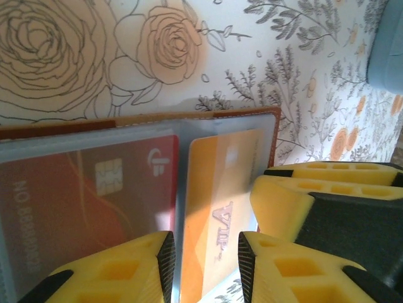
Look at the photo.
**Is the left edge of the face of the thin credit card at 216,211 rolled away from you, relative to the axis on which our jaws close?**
no

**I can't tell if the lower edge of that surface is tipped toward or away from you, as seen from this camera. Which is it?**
away

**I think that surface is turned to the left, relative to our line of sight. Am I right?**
no

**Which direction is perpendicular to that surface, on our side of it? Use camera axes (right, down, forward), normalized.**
x=0.72, y=0.26, z=-0.65

